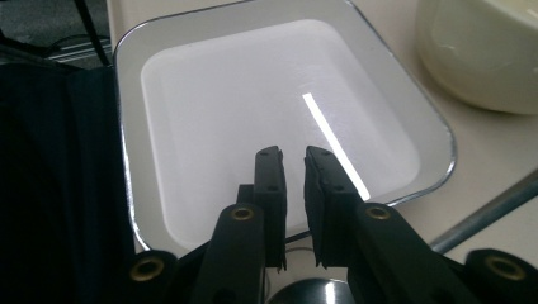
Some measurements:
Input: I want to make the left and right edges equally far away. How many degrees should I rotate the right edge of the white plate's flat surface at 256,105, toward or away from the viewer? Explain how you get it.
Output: Normal (right, down, forward): [0.00, -0.46, -0.89]
Result: Turn it 2° away from the viewer.
